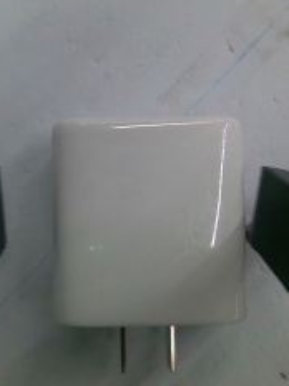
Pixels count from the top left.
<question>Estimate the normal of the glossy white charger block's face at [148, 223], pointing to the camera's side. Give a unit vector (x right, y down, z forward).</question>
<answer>(0.13, -0.01, -0.99)</answer>
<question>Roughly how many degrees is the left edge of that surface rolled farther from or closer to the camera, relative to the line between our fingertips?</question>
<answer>0 deg</answer>
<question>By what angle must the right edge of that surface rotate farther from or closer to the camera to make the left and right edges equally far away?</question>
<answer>turn it 8 deg closer to the camera</answer>
